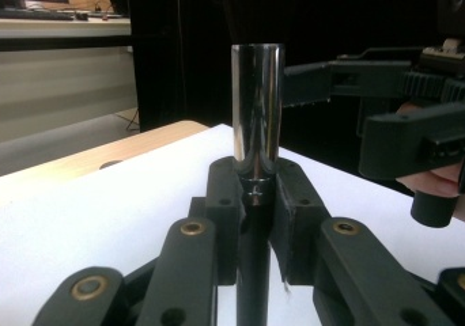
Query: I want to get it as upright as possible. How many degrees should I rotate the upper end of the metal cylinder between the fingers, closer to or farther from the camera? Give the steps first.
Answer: Ends: upper [260, 44]; lower [256, 204]
Axis, lower to upper (right, down, forward): [0.00, -0.95, -0.31]
Up: [0.11, -0.86, -0.50]
Result: Turn it 11 deg closer to the camera.
